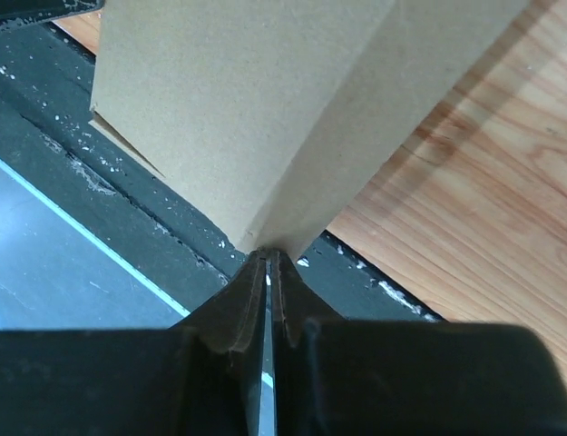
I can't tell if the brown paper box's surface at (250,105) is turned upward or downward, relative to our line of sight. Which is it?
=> Downward.
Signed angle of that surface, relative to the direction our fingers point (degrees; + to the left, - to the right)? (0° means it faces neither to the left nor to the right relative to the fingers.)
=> 28
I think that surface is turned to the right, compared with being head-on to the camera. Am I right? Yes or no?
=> No.
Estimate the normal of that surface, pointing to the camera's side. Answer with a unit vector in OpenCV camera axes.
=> x=-0.43, y=0.46, z=-0.78
